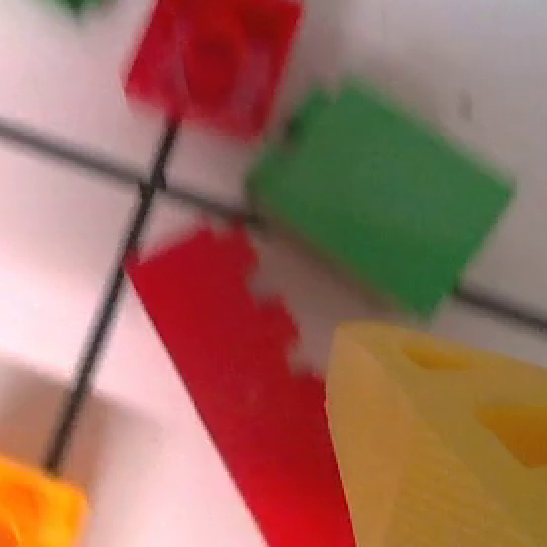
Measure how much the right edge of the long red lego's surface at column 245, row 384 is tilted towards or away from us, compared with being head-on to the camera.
Away by 4°
